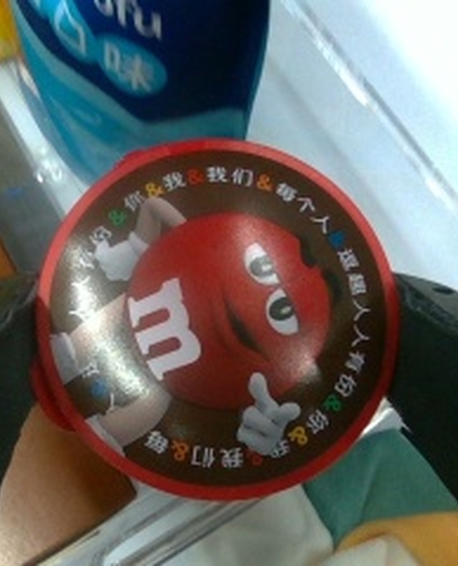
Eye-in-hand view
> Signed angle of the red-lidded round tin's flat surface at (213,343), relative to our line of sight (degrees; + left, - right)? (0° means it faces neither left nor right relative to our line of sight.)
-6
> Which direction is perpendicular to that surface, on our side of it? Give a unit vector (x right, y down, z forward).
x=0.13, y=-0.12, z=-0.98
